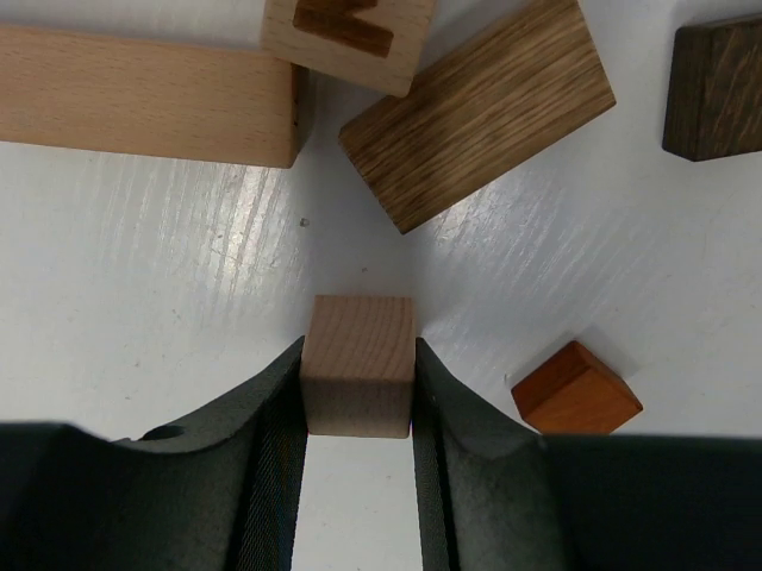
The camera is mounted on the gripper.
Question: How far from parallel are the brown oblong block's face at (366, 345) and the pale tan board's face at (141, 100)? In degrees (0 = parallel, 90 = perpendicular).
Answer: 80°

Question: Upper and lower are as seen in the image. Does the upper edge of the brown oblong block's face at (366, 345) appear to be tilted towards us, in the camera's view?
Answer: No

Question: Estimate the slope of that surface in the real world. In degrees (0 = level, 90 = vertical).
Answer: 78°

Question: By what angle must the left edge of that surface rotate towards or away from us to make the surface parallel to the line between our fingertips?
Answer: 0°

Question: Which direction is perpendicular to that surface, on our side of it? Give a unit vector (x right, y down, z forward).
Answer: [0.01, -0.75, -0.66]

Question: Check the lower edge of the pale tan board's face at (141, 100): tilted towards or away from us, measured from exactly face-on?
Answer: Away from us

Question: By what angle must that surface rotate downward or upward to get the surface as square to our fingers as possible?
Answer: Turn it downward by 19°

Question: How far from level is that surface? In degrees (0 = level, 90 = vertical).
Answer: 2°

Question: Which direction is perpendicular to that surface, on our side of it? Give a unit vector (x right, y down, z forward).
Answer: [0.01, 0.51, -0.86]

